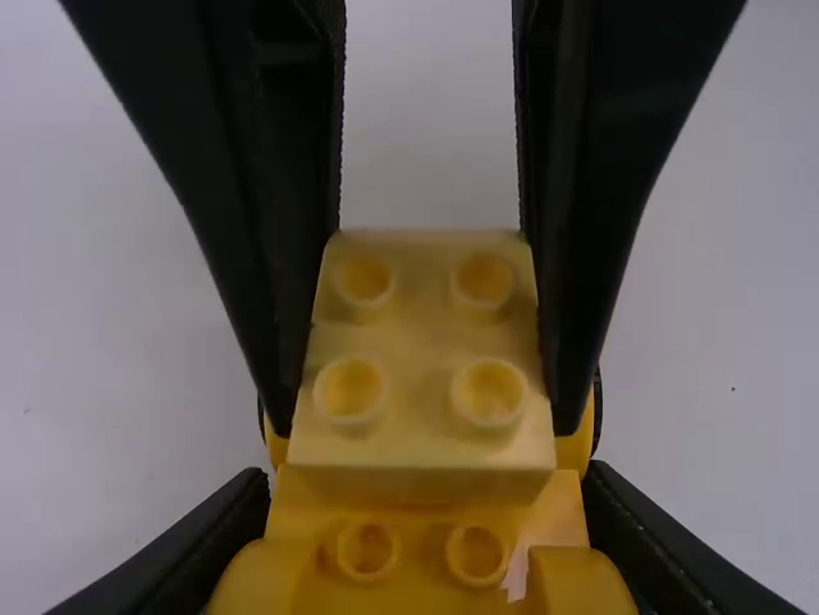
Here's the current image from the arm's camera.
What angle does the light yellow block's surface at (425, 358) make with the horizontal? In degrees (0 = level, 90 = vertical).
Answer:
11°
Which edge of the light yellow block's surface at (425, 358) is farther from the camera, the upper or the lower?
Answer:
upper
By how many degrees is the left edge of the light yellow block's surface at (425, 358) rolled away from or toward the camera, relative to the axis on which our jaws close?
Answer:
2° toward
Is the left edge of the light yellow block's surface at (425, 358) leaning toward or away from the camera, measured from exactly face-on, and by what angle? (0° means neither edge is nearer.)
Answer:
3° toward
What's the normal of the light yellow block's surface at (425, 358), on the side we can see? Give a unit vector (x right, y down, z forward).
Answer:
(0.02, -0.42, -0.91)
